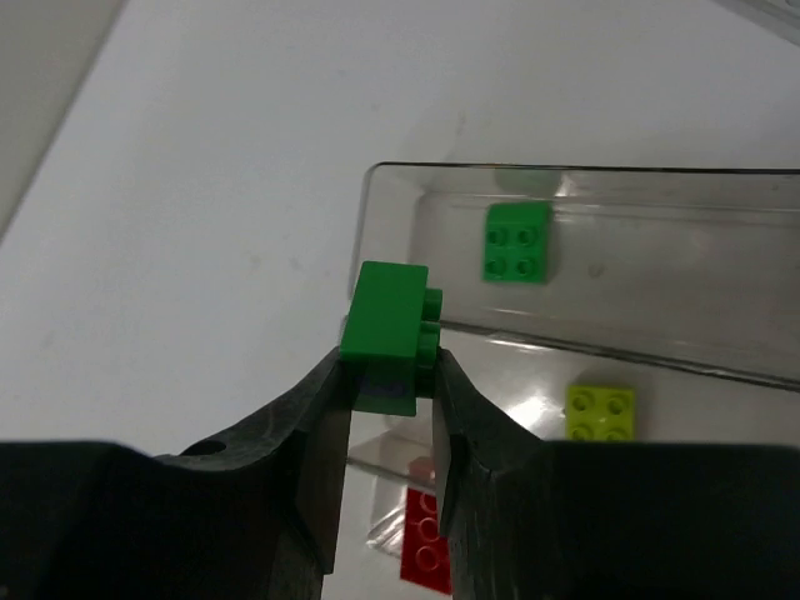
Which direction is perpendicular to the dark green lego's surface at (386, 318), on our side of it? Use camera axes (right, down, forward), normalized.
x=0.00, y=-0.66, z=-0.75
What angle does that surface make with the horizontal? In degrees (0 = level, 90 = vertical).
45°
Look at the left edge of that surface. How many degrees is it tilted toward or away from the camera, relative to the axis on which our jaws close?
toward by 1°
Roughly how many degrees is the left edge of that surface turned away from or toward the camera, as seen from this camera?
away by 1°
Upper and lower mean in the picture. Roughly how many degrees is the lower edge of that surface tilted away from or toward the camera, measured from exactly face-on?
toward by 39°
